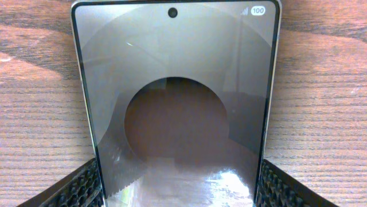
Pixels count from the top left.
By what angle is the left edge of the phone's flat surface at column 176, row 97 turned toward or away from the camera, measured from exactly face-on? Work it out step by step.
Normal (right, down, forward): [-0.02, 0.32, -0.95]
Result: 3 degrees away
